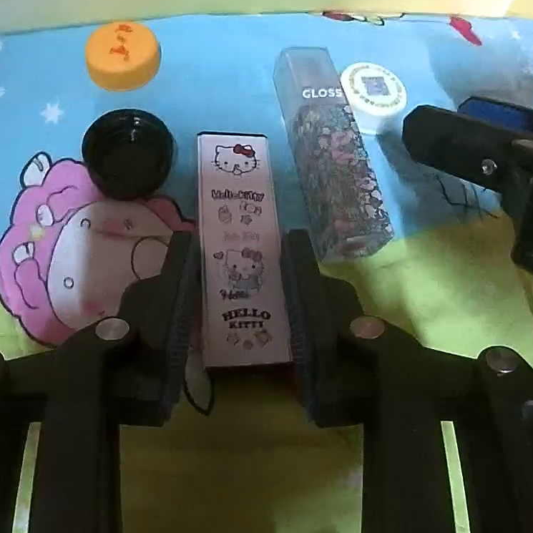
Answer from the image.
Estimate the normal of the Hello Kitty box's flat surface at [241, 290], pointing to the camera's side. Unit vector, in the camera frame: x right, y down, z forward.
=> [0.23, -0.32, -0.92]
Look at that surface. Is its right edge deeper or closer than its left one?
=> Deeper
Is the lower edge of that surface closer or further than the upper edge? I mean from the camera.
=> Closer
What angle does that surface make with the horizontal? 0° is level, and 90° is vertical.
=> 3°
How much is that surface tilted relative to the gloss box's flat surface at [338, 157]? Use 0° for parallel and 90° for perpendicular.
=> 3°
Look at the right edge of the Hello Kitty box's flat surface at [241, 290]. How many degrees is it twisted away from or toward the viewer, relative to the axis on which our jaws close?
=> 10° away
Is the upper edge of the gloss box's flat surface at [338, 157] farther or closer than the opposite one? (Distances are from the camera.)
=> Farther
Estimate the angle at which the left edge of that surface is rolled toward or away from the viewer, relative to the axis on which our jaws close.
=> 7° toward
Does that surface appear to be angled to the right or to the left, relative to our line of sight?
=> Right
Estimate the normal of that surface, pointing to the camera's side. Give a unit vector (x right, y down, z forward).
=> [0.18, -0.32, -0.93]
